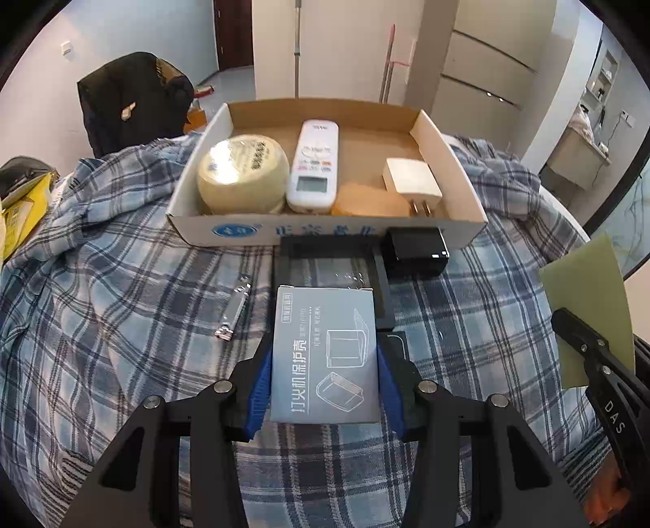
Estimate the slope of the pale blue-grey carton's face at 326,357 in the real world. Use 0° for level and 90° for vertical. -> 4°.
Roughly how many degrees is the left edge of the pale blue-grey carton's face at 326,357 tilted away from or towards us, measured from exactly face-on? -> 3° towards us.
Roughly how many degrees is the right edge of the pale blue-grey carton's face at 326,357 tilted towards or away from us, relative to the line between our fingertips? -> 2° away from us.
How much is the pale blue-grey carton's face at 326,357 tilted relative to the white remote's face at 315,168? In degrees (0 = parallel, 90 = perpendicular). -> 2°.
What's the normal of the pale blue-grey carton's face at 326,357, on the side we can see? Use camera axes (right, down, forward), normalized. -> (0.05, -0.48, -0.87)
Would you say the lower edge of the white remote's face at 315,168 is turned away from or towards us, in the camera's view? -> Towards us.
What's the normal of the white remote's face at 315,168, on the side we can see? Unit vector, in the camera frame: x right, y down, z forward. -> (0.06, -0.50, -0.86)
